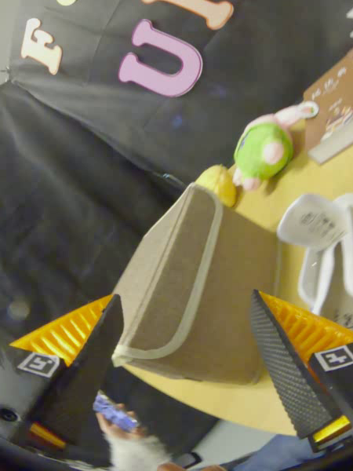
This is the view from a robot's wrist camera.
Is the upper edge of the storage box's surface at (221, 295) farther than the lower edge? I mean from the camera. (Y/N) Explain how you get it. Normal (right, down, forward): (0.48, -0.40, -0.78)
Result: Y
